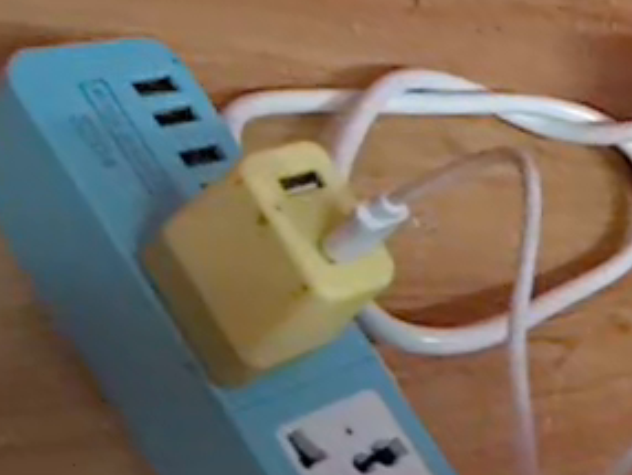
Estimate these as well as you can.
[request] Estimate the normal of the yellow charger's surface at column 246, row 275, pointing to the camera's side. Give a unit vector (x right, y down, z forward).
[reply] x=-0.66, y=0.25, z=-0.71
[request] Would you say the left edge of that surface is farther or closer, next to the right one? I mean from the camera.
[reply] farther
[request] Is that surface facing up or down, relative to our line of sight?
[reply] down
